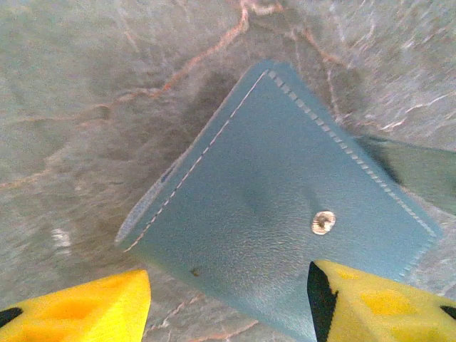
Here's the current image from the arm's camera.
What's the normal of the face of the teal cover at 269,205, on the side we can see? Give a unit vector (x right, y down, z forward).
x=0.27, y=0.29, z=-0.92
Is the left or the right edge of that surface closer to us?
The left edge
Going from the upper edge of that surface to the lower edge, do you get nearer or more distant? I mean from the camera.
More distant
